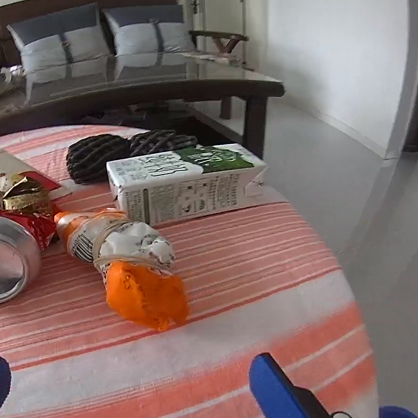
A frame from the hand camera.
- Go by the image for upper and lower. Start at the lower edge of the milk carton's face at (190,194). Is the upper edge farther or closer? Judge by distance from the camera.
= Closer.
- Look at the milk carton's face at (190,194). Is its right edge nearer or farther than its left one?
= Farther.
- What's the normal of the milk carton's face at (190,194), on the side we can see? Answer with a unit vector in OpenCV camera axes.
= [0.46, 0.52, -0.72]
